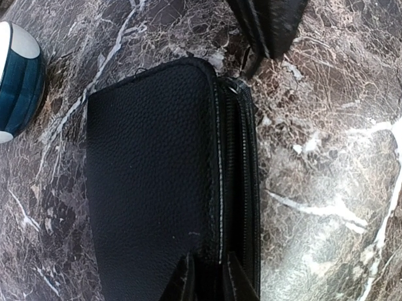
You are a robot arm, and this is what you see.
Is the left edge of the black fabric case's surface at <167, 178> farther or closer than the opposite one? farther
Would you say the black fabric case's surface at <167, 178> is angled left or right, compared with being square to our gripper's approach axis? left
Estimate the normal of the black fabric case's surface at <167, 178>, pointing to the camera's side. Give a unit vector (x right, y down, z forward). (-0.48, -0.02, -0.88)
